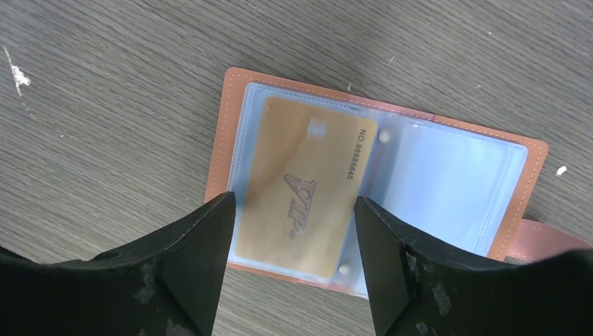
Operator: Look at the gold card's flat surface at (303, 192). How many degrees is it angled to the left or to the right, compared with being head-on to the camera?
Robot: Left by 1°
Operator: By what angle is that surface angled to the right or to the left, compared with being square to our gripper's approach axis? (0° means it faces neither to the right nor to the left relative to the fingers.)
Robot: Left by 3°
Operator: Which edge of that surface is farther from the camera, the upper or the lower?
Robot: Lower
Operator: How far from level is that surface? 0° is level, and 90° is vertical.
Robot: 1°
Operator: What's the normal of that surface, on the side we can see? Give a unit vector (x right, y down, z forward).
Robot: [-0.04, 0.24, -0.97]
